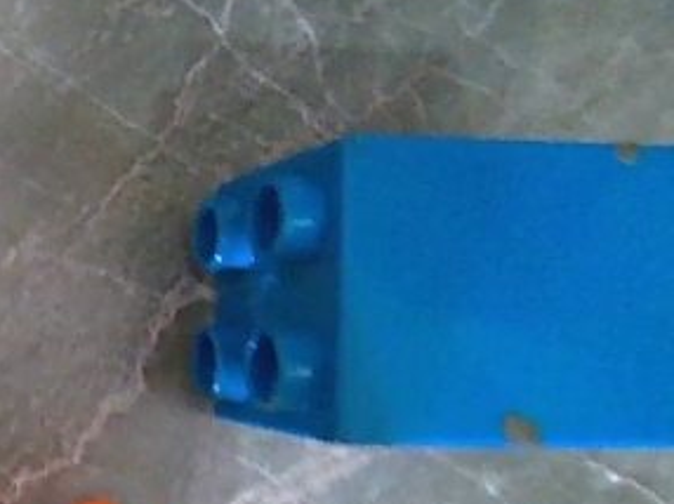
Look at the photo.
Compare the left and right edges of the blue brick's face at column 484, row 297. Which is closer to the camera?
left
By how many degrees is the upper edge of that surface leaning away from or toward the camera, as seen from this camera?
3 degrees away
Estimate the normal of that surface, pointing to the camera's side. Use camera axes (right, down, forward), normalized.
[0.48, -0.09, -0.87]
